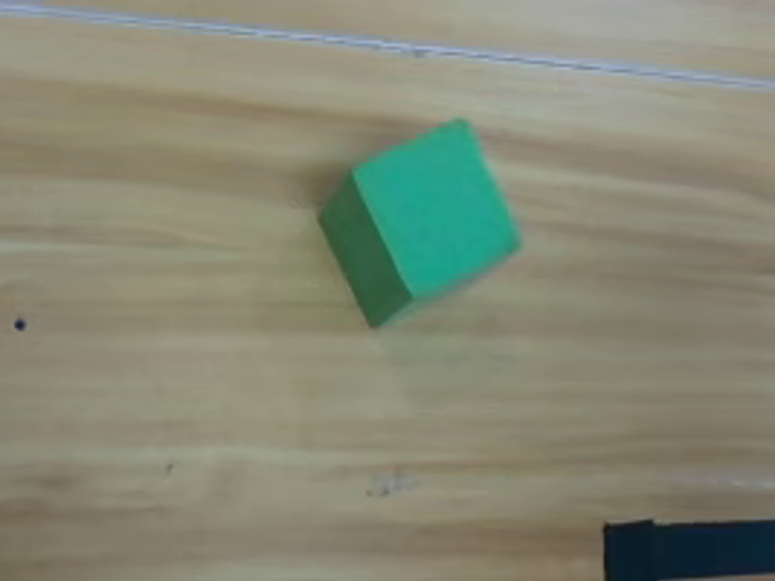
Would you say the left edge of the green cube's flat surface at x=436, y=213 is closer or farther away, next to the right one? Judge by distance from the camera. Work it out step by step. Normal (right, down, forward): (0.28, -0.25, -0.93)
Result: Closer
